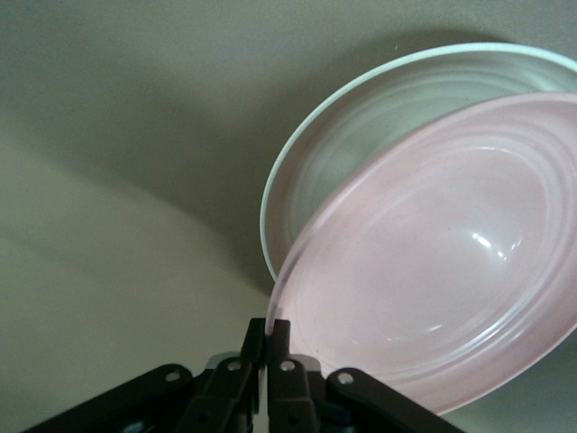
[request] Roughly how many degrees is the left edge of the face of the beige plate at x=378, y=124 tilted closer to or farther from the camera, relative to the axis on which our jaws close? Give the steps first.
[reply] Normal (right, down, forward): x=-0.10, y=0.37, z=-0.92
Line between the fingertips: x=1.00, y=-0.02, z=-0.01
Result: 5° farther from the camera.
